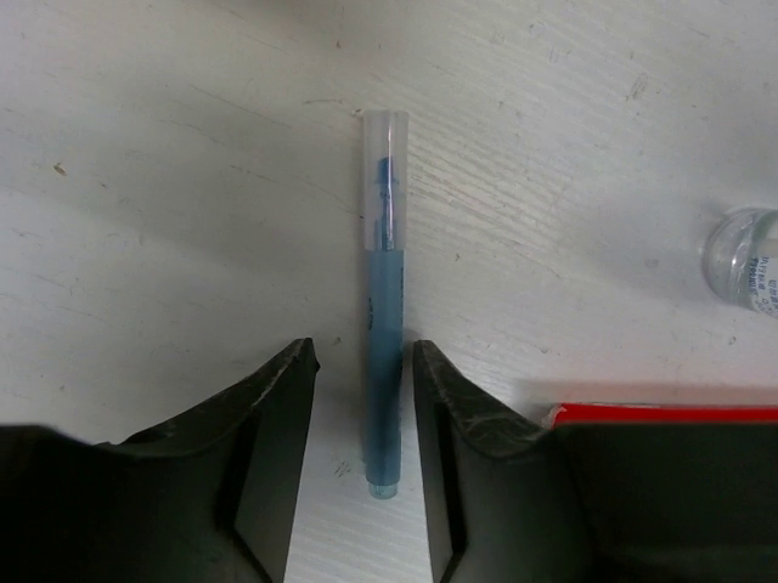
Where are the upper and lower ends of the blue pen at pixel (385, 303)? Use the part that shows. (385, 111) and (384, 498)
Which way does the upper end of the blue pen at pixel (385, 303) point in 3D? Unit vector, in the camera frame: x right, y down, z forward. x=0.00, y=-0.99, z=-0.14
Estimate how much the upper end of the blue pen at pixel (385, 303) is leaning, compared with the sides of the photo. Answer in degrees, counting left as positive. 0
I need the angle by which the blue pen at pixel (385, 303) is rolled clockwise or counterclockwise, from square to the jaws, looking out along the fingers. 0 deg
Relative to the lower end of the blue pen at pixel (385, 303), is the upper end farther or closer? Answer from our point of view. Closer
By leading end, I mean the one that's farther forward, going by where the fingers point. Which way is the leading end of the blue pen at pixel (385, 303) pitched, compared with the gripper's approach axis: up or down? Up
